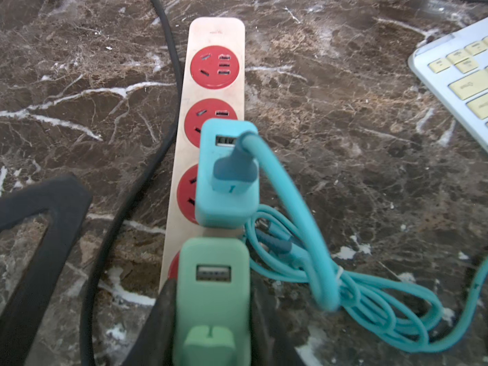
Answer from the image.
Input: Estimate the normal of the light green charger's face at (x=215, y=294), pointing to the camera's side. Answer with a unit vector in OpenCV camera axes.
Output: x=0.14, y=-0.19, z=-0.97
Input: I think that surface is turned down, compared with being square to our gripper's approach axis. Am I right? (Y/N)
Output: N
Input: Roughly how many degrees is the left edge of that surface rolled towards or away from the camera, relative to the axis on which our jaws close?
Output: towards by 1°
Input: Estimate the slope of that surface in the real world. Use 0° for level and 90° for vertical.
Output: 9°
